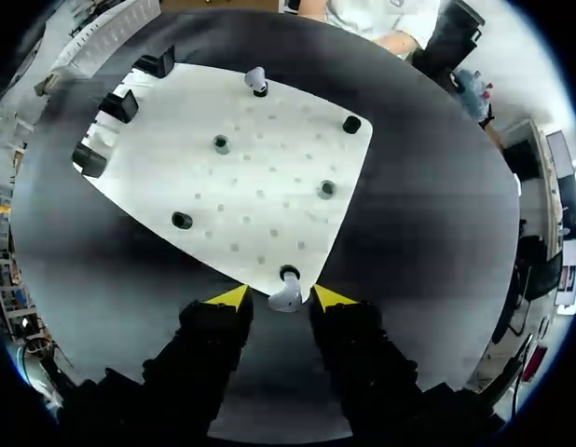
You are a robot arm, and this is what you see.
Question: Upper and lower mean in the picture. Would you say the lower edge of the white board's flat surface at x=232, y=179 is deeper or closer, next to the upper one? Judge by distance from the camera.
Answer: Closer.

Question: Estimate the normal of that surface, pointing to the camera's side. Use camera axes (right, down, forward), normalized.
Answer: (0.08, -0.09, -0.99)

